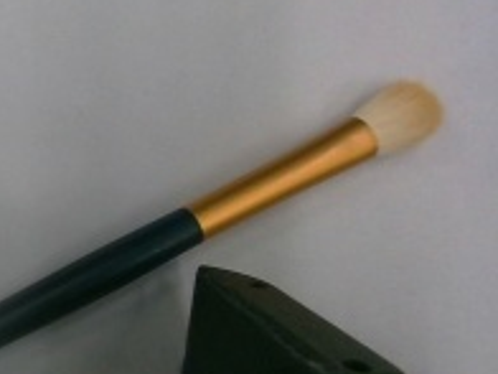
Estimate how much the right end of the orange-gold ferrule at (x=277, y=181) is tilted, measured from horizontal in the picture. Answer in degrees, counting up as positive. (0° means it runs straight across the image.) 27
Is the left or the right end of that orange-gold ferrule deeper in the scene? Right
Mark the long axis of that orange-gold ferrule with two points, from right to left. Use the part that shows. (x=372, y=133) and (x=196, y=222)
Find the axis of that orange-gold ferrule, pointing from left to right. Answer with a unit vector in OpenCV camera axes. x=0.78, y=-0.42, z=0.46
